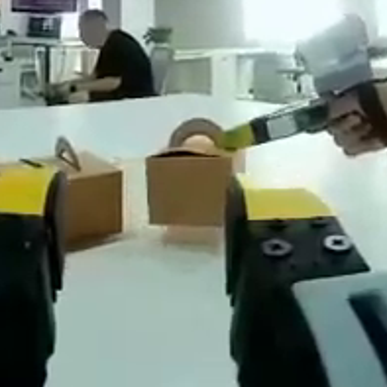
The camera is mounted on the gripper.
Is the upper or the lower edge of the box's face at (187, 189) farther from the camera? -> lower
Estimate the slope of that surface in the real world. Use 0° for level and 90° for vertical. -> 88°
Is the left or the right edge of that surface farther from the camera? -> left
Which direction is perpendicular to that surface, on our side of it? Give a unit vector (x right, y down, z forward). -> (-0.18, 0.40, -0.90)
